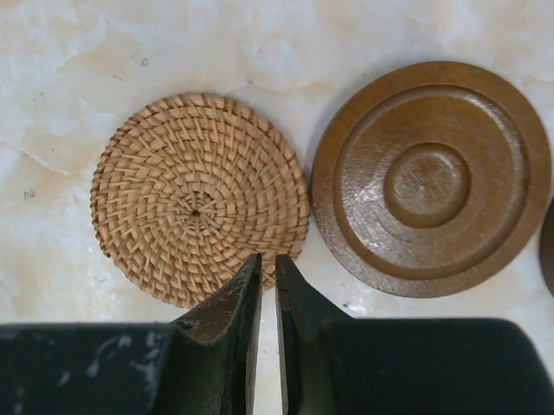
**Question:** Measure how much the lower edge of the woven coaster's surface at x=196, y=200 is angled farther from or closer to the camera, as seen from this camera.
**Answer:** Farther by 11°

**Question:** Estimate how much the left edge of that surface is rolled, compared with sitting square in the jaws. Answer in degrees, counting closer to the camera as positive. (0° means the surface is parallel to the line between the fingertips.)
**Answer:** -1

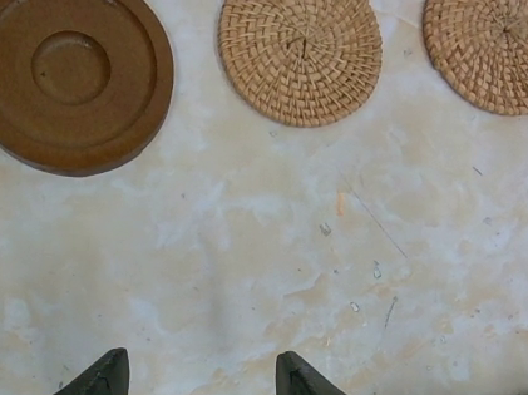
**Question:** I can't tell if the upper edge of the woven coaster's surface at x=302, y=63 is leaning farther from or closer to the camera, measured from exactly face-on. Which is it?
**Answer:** Farther

